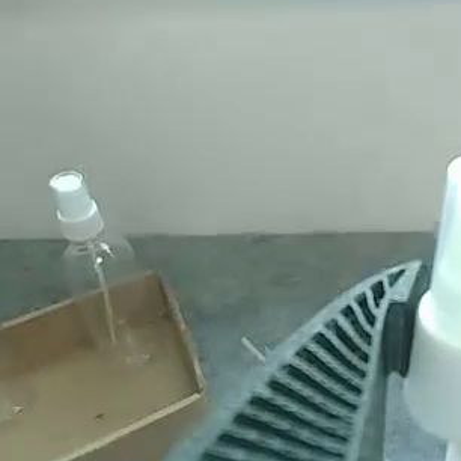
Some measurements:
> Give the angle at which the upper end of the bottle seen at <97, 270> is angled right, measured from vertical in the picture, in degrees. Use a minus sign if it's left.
-16
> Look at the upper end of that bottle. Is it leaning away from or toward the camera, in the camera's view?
Toward
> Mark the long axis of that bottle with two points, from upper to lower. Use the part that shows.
<68, 170> and <126, 370>
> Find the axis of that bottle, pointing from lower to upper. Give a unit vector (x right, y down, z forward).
(-0.11, -0.76, -0.64)
